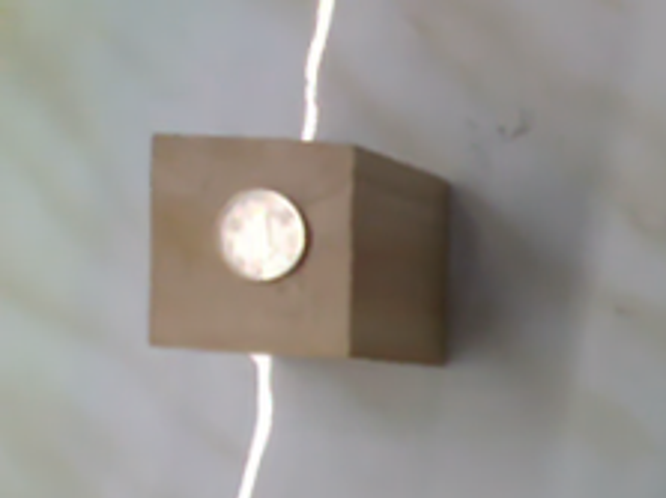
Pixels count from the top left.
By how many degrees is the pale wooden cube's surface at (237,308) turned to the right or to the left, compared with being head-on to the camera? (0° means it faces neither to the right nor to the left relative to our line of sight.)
32 degrees to the left.
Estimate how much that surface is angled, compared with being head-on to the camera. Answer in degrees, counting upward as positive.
4
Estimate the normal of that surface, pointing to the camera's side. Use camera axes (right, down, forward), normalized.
[-0.47, -0.11, -0.87]
